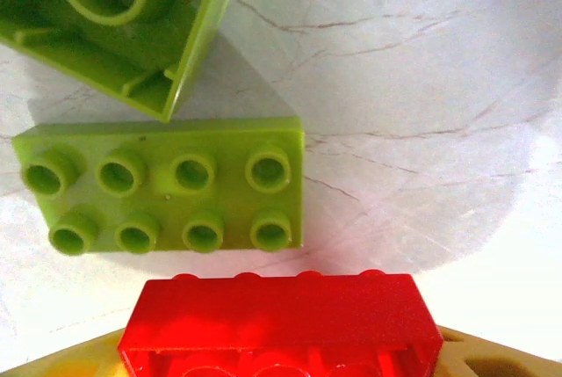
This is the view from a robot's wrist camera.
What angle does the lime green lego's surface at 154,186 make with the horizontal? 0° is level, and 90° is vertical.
3°.
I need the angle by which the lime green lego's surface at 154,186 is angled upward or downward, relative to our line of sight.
25° down.
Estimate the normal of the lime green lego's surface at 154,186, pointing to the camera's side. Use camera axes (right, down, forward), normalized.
x=0.00, y=0.41, z=-0.91
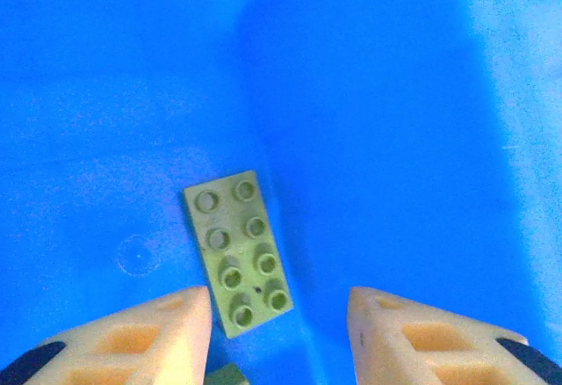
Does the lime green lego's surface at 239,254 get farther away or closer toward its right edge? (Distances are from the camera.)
Farther away.
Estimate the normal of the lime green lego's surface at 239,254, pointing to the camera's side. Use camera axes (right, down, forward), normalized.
x=0.41, y=-0.07, z=-0.91
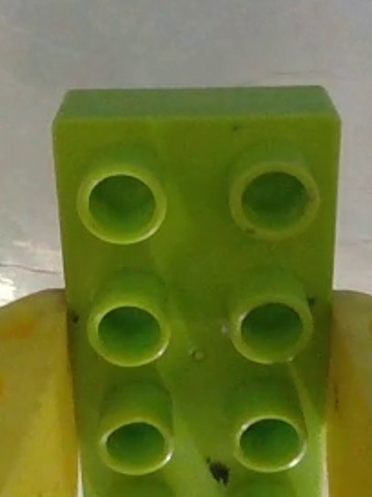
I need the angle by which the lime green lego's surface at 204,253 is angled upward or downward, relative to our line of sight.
27° down.
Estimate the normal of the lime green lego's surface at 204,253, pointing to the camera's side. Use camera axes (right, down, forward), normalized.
x=0.00, y=0.45, z=-0.89
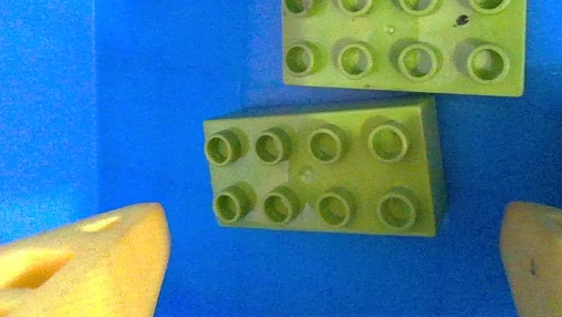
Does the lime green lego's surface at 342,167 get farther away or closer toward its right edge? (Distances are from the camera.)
Closer.
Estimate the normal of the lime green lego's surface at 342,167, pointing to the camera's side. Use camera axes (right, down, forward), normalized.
x=-0.47, y=0.27, z=-0.84
